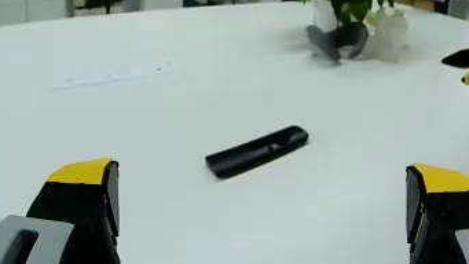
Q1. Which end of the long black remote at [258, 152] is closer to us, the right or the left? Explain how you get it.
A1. Ends: left [209, 170]; right [306, 132]
Axis, right to left (right, down, forward): x=-0.87, y=0.29, z=-0.40
Result: The left end

